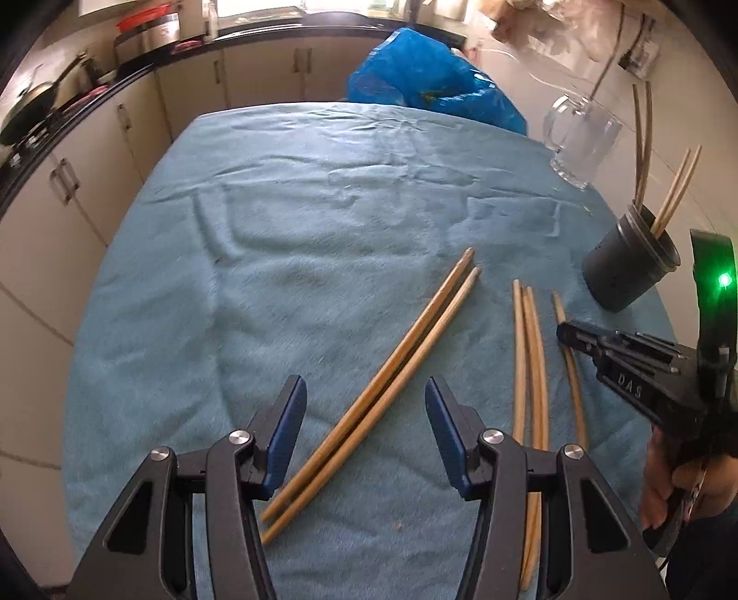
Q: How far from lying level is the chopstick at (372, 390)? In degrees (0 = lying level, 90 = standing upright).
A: 0 degrees
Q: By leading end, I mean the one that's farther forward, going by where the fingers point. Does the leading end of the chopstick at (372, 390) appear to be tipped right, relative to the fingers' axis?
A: yes
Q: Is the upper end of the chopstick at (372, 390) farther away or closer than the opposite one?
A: farther away
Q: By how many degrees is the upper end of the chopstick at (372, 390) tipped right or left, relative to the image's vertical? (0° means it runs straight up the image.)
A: 38 degrees right
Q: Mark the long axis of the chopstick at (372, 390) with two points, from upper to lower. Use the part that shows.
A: (472, 248) and (263, 521)
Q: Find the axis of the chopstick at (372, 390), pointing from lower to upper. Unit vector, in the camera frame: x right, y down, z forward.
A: x=0.59, y=-0.65, z=0.48
